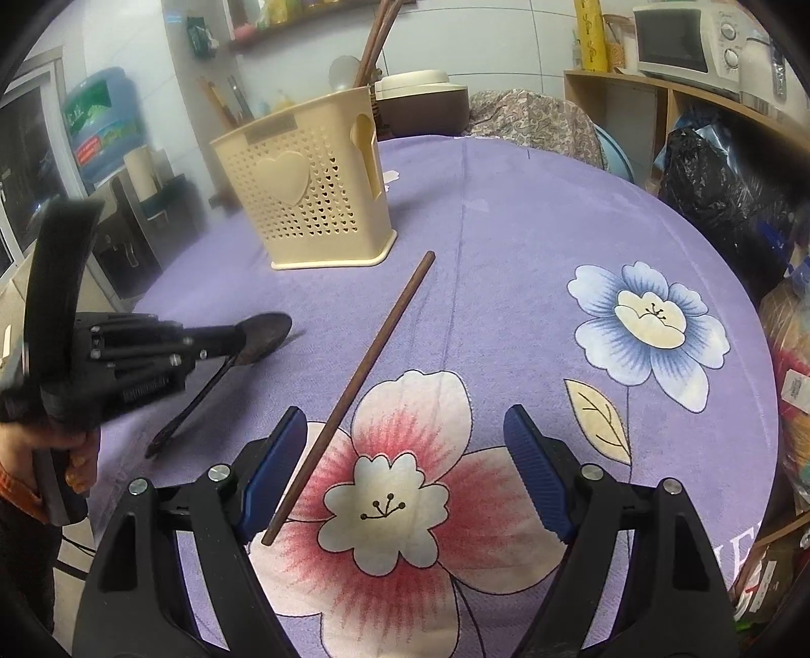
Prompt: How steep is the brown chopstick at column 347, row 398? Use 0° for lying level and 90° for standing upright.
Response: 0°.

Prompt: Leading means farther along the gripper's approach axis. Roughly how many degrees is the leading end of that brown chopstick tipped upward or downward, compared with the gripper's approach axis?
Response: Up by 35°.

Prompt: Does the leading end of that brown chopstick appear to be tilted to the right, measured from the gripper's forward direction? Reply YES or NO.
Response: YES

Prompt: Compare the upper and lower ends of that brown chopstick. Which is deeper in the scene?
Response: Upper.

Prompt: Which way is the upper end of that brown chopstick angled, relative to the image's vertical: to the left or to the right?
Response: Right.

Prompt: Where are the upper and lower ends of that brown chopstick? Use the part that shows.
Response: column 432, row 251 and column 266, row 545

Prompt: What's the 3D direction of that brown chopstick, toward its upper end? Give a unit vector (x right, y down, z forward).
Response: x=0.38, y=-0.71, z=0.59

